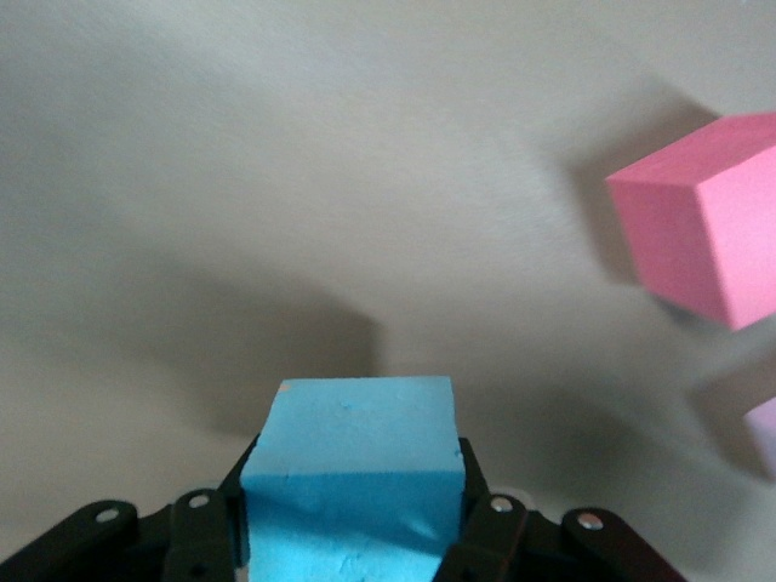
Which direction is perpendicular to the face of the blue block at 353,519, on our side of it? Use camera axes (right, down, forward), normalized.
x=-0.02, y=0.19, z=-0.98
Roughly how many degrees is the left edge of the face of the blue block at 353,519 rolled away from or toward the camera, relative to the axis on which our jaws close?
0°
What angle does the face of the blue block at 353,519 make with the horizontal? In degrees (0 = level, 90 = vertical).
7°
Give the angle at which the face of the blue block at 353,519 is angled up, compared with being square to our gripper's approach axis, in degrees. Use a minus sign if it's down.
-7
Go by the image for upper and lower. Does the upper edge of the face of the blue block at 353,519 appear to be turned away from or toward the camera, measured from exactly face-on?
toward
